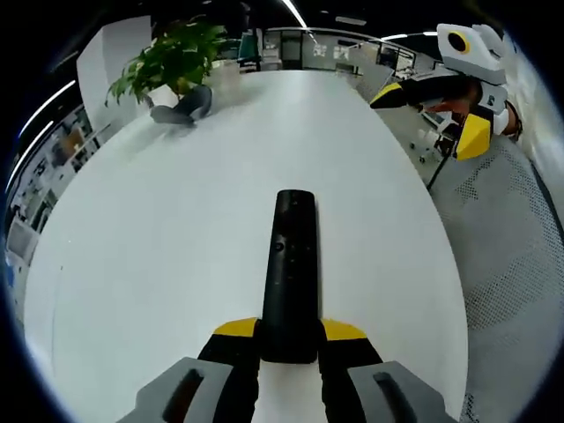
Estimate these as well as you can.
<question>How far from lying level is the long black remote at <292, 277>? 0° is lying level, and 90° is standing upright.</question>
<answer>0°</answer>
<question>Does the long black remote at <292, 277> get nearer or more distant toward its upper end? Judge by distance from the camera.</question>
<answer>more distant</answer>
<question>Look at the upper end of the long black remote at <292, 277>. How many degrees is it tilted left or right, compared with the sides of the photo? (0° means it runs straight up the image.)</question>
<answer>right by 4°</answer>
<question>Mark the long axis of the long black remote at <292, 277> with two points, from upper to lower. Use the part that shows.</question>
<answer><297, 191> and <286, 363></answer>
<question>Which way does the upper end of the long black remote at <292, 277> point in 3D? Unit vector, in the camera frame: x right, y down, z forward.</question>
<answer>(0.09, -0.76, 0.64)</answer>
